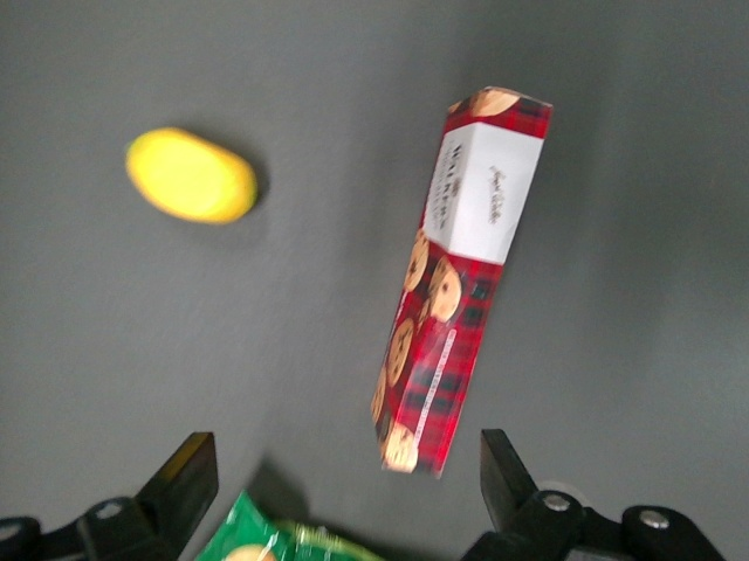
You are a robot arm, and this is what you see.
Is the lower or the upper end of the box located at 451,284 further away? The lower end.
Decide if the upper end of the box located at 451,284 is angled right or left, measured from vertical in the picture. Right.
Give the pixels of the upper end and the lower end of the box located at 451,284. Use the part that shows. 506,89 and 397,472
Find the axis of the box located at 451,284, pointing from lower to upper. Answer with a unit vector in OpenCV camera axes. [0.23, -0.95, -0.20]
